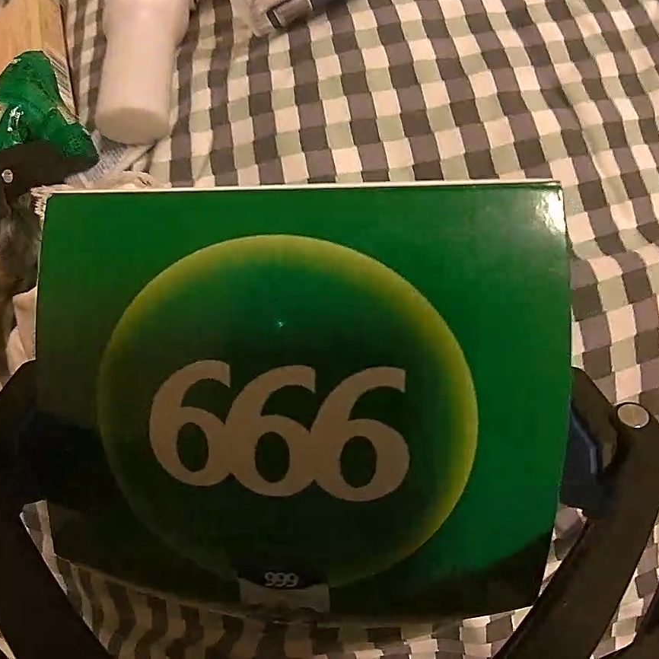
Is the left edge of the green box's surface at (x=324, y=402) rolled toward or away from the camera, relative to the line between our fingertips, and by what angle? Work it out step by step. Normal (right, down, forward): (-0.04, 0.04, -1.00)
Line between the fingertips: (1.00, -0.01, 0.05)
Result: 5° away from the camera
